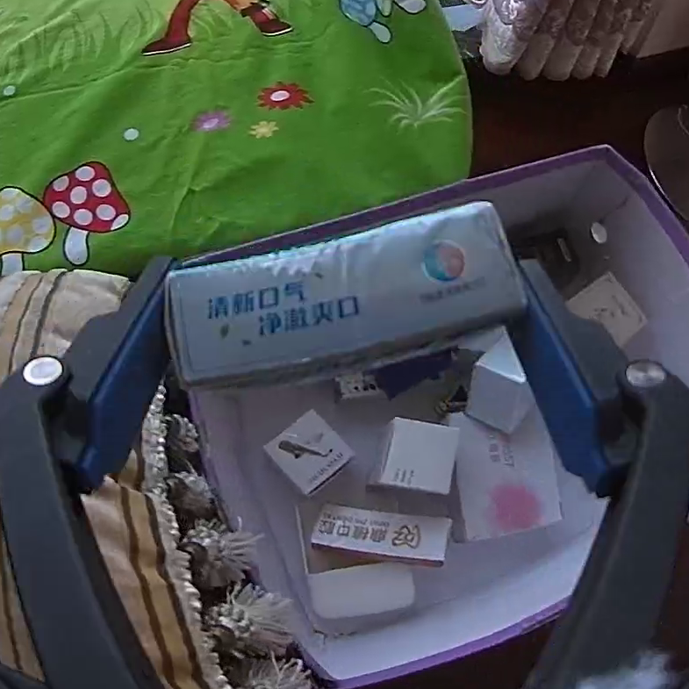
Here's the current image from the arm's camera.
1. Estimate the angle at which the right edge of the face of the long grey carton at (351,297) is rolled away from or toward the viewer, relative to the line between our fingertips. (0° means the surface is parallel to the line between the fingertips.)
1 degree away
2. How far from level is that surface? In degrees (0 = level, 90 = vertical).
18 degrees
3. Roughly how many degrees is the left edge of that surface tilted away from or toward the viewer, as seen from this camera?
1 degree toward
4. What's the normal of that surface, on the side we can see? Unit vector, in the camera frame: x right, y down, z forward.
(0.01, -0.01, -1.00)
